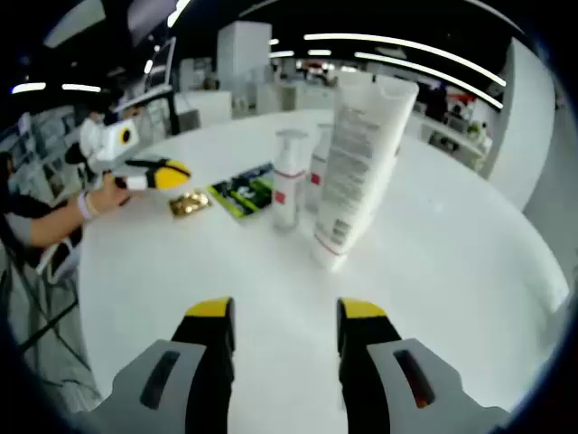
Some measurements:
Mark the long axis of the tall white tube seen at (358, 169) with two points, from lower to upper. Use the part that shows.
(323, 266) and (382, 71)
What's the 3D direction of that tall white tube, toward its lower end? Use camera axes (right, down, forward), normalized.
(-0.09, 0.73, 0.67)
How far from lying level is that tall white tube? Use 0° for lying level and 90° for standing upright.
88°
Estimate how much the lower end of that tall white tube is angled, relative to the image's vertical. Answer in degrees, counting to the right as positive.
-17
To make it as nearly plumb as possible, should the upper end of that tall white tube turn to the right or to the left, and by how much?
turn it 1° to the left
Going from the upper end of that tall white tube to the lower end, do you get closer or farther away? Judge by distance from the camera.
farther away
